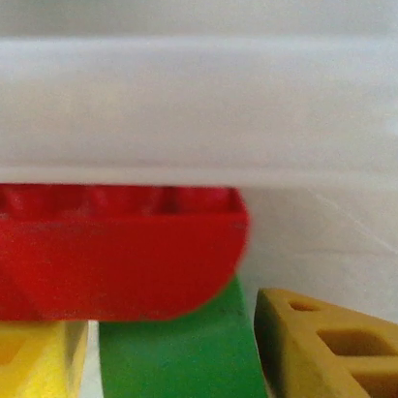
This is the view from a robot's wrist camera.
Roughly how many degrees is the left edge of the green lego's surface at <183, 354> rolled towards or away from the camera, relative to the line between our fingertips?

4° away

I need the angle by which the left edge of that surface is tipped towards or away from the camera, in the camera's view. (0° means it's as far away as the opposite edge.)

3° away

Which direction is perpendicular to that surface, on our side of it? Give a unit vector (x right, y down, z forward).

(-0.01, -0.44, -0.90)

